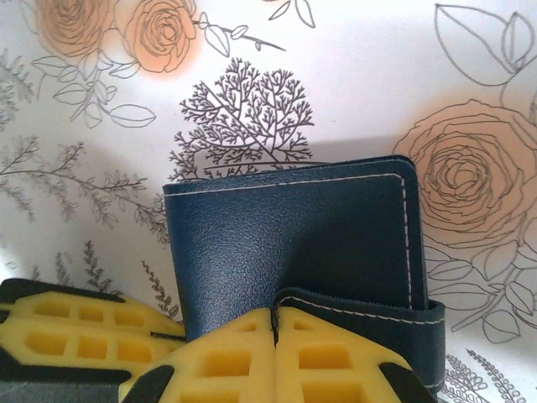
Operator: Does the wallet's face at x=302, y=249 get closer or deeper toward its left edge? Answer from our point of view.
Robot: Deeper
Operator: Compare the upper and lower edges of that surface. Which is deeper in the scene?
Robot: The lower edge
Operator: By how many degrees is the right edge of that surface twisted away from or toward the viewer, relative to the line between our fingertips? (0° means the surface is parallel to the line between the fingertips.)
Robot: 21 degrees toward the viewer
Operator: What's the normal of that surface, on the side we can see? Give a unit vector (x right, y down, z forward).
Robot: x=-0.36, y=0.13, z=-0.92
